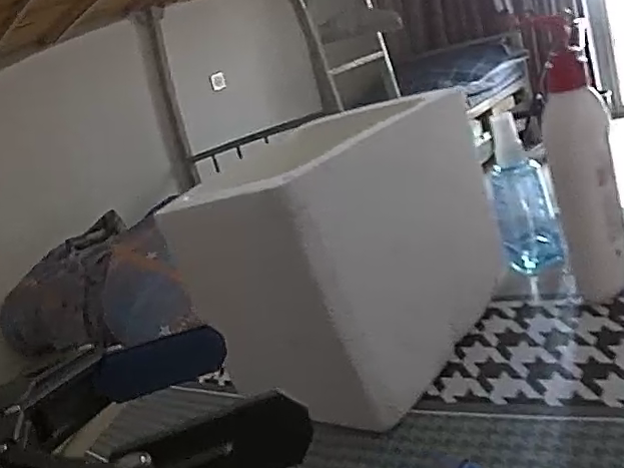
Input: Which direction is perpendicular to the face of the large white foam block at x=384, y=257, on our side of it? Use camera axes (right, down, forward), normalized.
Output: (0.65, -0.03, -0.76)
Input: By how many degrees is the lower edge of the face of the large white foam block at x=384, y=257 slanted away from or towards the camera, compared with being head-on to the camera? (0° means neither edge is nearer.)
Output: towards the camera by 1 degree
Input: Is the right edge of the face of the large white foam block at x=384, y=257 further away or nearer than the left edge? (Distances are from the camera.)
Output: further away
